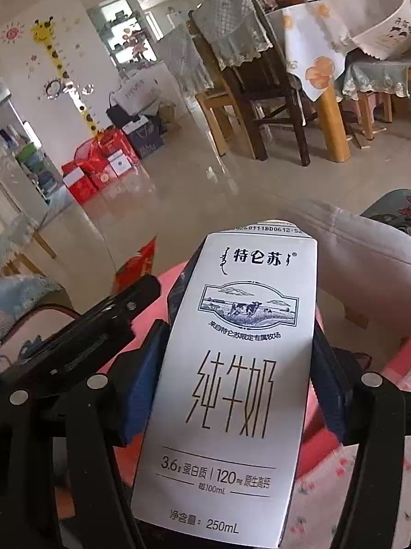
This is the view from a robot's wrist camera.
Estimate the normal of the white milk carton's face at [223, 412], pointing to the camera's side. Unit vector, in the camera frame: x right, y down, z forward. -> (-0.14, -0.53, -0.84)
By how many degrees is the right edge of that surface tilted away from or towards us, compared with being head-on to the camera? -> 6 deg towards
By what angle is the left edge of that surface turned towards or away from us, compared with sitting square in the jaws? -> 3 deg away
